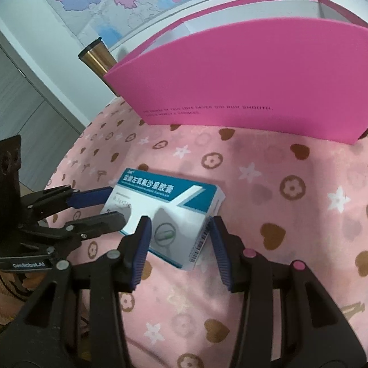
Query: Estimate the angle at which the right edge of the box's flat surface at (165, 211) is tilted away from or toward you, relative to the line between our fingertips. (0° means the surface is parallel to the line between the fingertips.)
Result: toward me by 25°
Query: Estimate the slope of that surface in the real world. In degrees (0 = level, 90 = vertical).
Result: 5°
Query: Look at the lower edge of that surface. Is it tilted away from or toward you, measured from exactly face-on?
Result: toward me
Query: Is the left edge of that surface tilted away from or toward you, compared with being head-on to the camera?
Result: away from me
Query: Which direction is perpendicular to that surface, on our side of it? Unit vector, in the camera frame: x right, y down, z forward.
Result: x=-0.40, y=-0.44, z=-0.80
